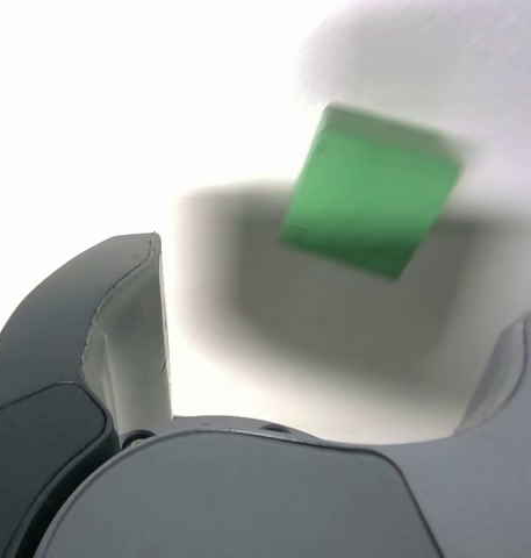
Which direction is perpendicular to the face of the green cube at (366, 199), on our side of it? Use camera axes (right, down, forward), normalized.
[-0.17, 0.49, -0.85]

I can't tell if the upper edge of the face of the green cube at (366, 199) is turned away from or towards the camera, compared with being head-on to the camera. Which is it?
towards the camera

